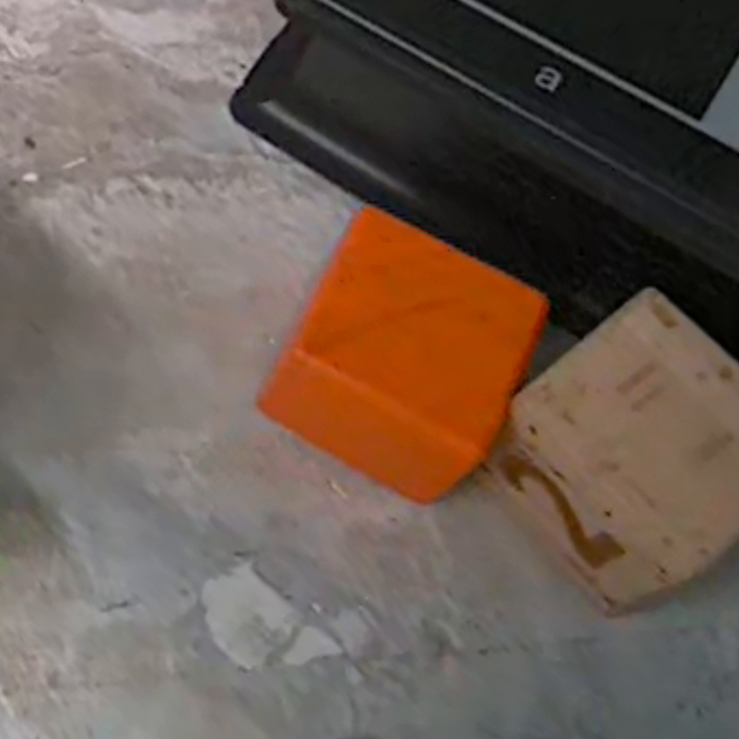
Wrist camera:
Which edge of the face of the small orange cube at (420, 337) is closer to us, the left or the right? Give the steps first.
Normal (right, down, forward): [0.24, -0.31, -0.92]
Result: Left
